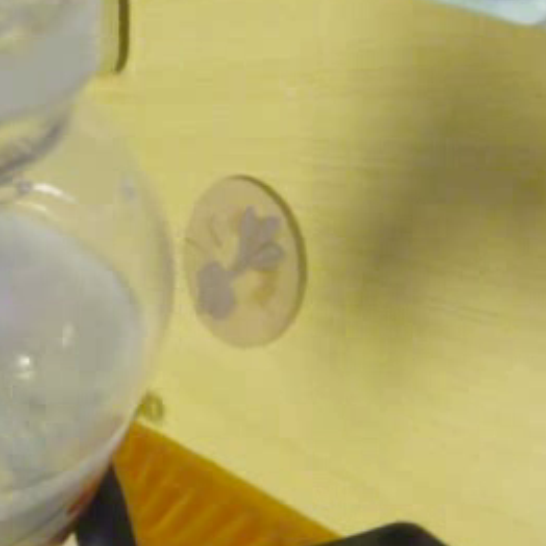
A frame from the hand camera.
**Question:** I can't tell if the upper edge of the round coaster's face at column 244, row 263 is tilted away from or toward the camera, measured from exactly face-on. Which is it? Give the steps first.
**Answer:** Normal (right, down, forward): [-0.78, 0.12, -0.62]
Result: toward

